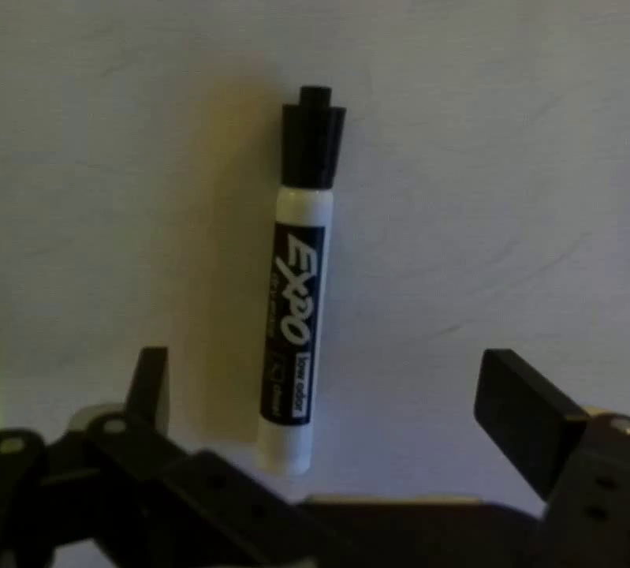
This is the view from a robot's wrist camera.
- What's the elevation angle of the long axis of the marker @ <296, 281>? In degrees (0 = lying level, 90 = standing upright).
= 0°
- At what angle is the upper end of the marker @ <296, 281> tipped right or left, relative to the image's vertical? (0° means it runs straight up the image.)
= Right by 4°
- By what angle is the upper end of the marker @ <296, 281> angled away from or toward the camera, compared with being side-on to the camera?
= Toward by 18°
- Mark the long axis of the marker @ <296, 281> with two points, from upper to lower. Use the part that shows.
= <311, 86> and <282, 473>
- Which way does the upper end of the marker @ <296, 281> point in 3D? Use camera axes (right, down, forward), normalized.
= x=0.08, y=-0.96, z=-0.27
